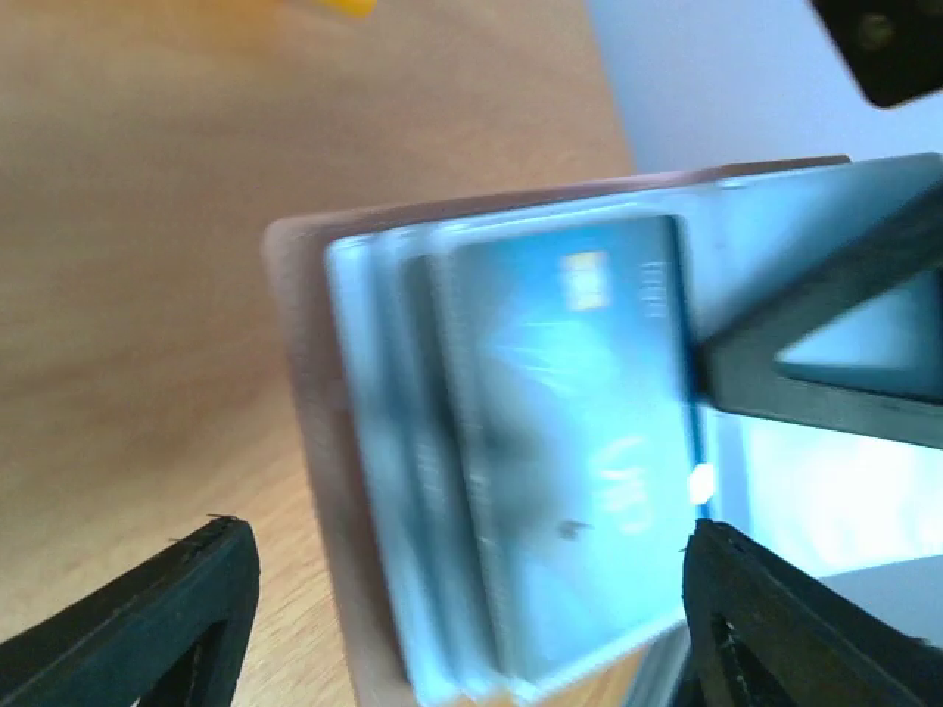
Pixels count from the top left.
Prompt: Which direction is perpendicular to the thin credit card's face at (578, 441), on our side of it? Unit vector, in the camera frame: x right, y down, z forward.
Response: (0.42, 0.04, -0.91)

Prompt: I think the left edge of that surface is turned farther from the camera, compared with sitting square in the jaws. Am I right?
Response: No

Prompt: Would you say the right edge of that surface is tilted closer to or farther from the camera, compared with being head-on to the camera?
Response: Farther

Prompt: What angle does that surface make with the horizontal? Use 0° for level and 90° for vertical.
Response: 33°

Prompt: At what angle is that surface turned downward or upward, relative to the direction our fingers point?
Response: 24° up

